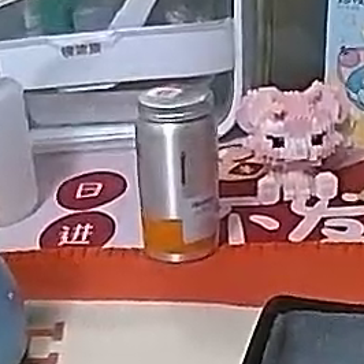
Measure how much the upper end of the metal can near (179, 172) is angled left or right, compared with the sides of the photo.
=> 4° left.
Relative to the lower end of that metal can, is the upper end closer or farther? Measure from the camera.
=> Closer.
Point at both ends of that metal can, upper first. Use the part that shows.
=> (173, 83) and (186, 260)
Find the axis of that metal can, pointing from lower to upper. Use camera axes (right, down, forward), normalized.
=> x=-0.08, y=-0.93, z=-0.36
